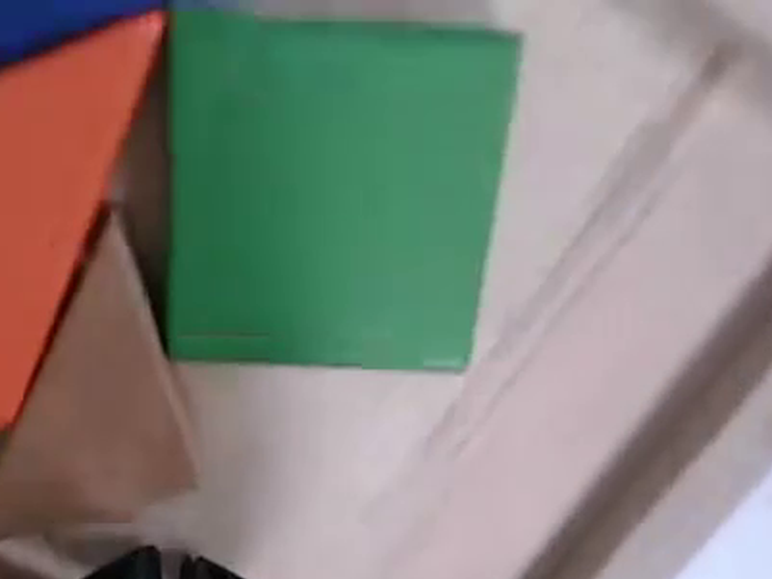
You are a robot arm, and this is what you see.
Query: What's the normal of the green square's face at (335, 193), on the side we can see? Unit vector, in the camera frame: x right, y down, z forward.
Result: (0.16, 0.25, -0.95)
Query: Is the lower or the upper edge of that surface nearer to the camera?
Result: the upper edge
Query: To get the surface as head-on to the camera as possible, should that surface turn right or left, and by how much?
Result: turn it 6° left
